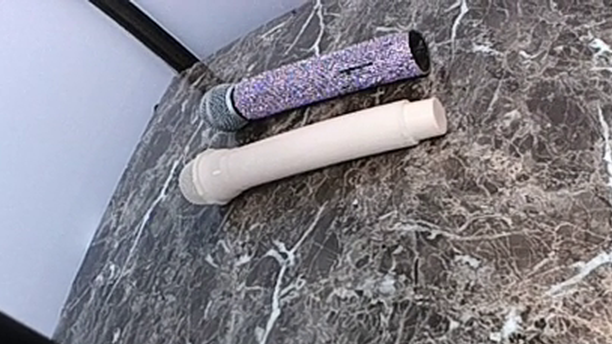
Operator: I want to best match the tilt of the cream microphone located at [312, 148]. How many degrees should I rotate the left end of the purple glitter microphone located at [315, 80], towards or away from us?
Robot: Turn it towards us by 7°.
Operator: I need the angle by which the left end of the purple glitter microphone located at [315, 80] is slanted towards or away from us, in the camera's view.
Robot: Away by 38°.
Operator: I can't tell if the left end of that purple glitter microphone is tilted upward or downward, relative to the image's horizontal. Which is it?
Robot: Down.
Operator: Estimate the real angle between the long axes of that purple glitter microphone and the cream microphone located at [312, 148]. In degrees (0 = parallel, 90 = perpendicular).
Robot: 7°.
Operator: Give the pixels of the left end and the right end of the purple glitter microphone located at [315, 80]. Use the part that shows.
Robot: [204, 118] and [428, 50]
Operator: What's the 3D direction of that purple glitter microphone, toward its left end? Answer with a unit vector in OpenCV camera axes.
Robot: [-0.76, 0.14, 0.63]
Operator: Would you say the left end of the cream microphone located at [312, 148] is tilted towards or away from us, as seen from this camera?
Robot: Away.
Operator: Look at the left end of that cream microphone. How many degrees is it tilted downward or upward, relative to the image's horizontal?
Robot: Down by 16°.
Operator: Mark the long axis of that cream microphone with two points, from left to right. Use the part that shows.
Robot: [181, 189] and [445, 115]
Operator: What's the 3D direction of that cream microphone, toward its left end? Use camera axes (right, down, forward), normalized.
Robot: [-0.81, 0.22, 0.54]
